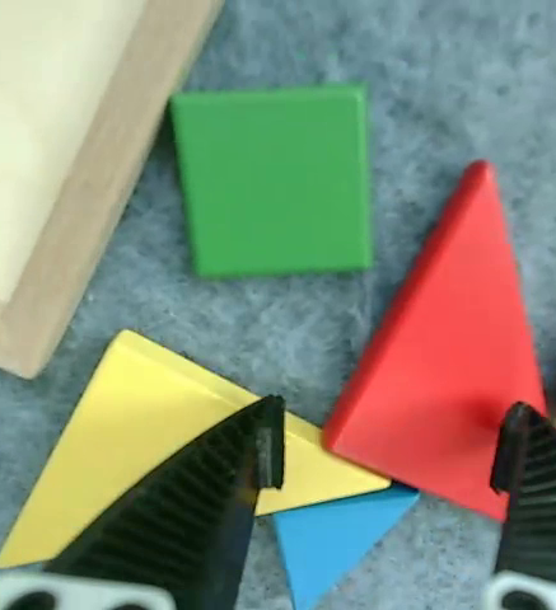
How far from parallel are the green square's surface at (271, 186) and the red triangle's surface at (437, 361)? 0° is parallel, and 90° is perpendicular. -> 6 degrees
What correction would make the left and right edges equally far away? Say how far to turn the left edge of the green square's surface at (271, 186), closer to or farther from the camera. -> Turn it closer to the camera by 4 degrees
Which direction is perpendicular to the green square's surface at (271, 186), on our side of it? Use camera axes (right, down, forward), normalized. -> (-0.05, 0.29, -0.96)
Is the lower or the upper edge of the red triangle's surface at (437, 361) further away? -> The lower edge
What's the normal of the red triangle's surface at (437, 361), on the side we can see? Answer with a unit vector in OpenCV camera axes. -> (0.06, 0.30, -0.95)
